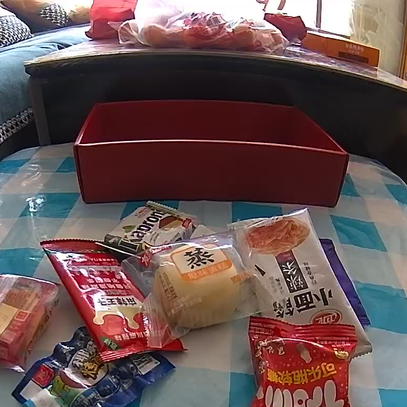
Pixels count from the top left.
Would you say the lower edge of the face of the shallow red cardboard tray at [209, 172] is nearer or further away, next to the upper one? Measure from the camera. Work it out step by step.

Normal (right, down, forward): x=0.10, y=0.50, z=-0.86
Result: further away

